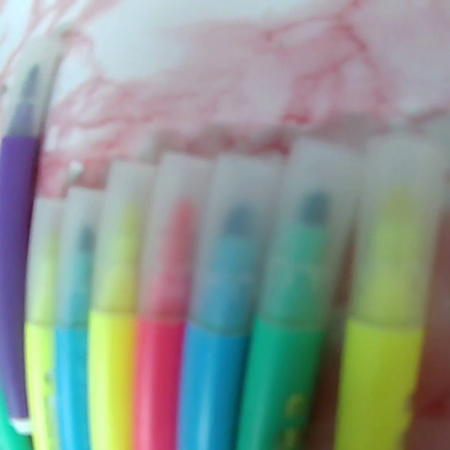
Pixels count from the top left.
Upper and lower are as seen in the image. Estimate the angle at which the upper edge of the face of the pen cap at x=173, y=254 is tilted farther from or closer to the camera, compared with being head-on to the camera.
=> farther from the camera by 13 deg
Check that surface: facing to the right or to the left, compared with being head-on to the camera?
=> to the left
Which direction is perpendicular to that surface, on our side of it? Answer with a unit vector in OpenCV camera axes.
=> [-0.40, -0.27, -0.88]
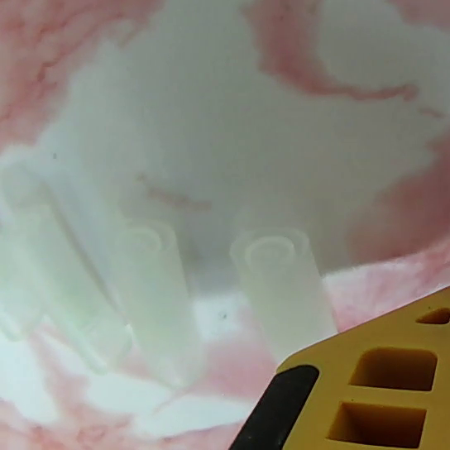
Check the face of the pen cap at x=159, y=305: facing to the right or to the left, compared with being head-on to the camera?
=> to the left
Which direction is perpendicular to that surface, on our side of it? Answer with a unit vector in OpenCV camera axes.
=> [-0.16, 0.58, -0.80]
